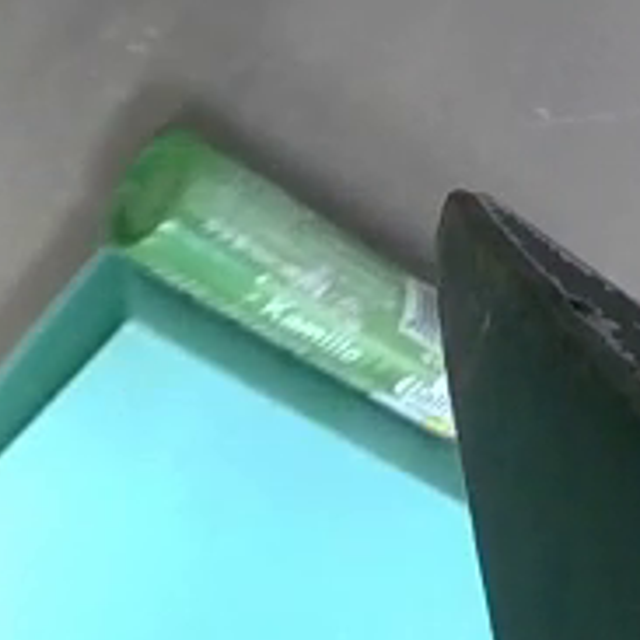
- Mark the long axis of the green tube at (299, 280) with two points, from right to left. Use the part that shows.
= (475, 401) and (132, 165)
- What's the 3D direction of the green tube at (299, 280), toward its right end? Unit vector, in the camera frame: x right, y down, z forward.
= (0.72, 0.48, 0.50)
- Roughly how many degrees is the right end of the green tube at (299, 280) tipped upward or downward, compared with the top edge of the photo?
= 35 degrees downward
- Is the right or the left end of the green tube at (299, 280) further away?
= the right end
